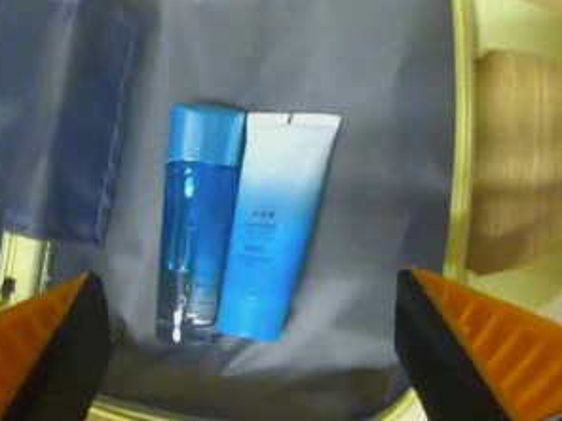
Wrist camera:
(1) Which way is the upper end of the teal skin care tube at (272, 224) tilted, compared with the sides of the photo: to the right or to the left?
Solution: right
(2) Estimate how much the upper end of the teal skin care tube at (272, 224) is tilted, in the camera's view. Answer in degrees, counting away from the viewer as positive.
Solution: 4
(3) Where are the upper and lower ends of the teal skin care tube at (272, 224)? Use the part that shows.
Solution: (296, 109) and (245, 338)
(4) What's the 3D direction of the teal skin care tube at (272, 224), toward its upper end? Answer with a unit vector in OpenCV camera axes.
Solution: (0.18, -0.98, 0.10)
